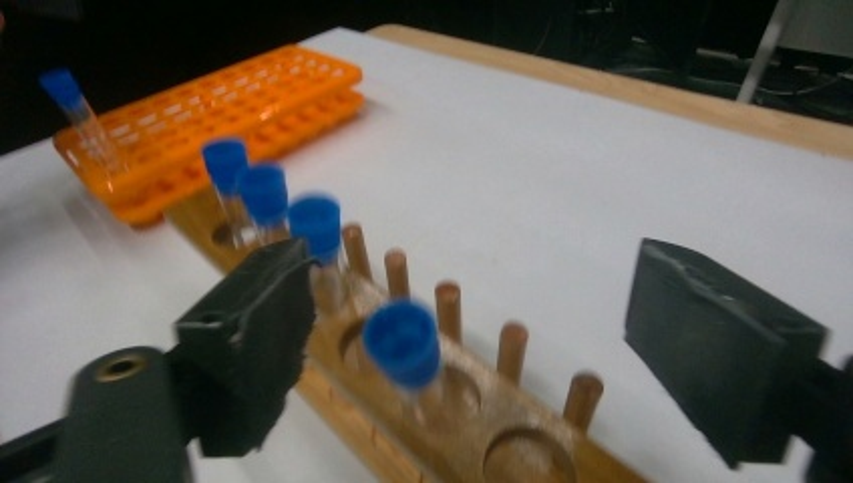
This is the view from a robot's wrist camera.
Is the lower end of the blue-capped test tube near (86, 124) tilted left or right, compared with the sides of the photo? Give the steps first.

Ends: lower (116, 173); upper (51, 70)
Result: Right.

